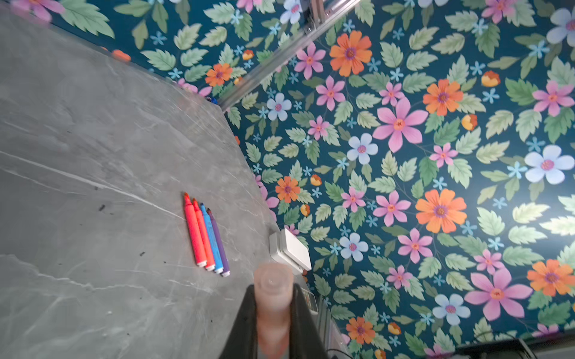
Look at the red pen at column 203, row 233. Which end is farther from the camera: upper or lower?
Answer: The upper end.
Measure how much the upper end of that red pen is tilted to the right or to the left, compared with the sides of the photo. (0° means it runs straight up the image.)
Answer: 14 deg to the left.
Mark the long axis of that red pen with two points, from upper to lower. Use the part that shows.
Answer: column 194, row 198 and column 213, row 270
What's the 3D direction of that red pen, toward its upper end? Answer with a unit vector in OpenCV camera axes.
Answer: x=-0.40, y=-0.86, z=0.33
